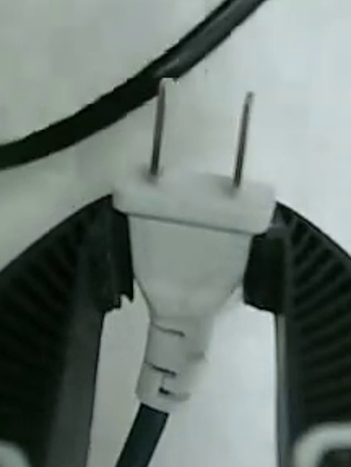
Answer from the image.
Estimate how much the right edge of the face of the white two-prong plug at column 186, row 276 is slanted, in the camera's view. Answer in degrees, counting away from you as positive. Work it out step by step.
Normal (right, down, forward): [-0.14, 0.30, -0.94]
Result: -7
